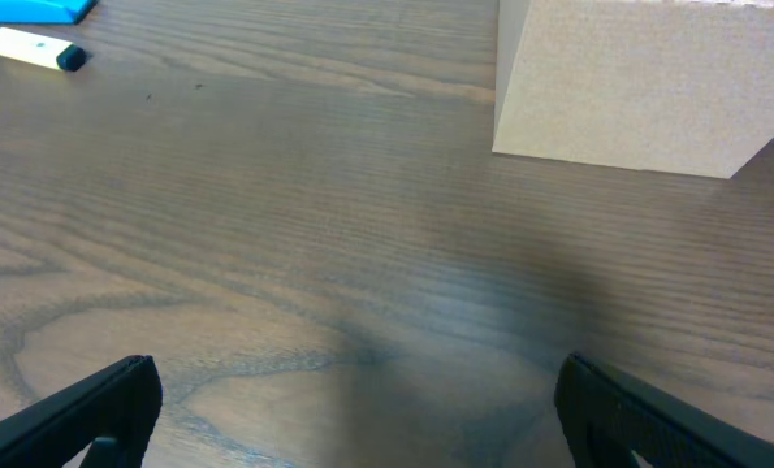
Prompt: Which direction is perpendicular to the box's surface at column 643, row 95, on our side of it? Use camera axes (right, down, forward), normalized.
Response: x=-0.18, y=0.83, z=-0.53

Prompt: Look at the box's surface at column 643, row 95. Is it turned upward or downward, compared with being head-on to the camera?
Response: Down

